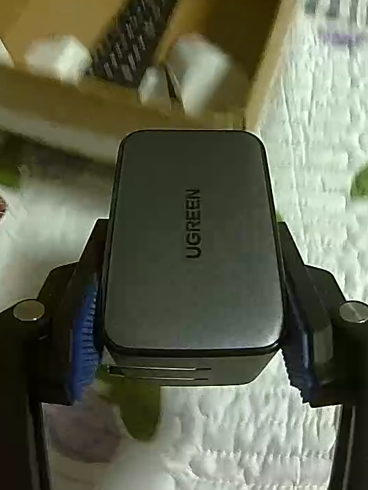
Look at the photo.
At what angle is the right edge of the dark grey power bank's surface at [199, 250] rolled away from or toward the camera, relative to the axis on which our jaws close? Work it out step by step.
Normal (right, down, forward): (-0.04, -0.46, -0.89)
Line between the fingertips: (1.00, 0.00, -0.01)
Result: toward by 2 degrees

